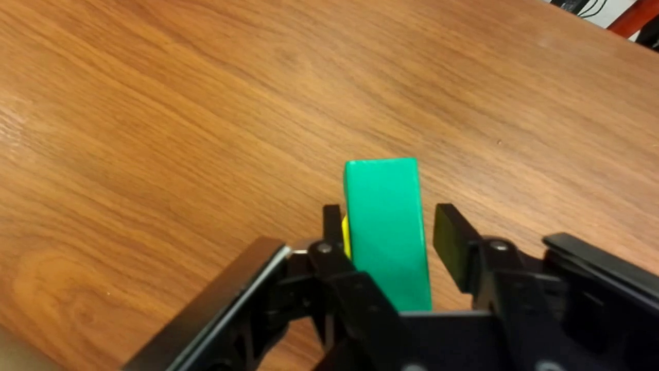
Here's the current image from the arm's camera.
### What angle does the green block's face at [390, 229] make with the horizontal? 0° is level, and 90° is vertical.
2 degrees

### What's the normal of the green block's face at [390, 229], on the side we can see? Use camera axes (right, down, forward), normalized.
x=-0.04, y=-0.17, z=-0.98

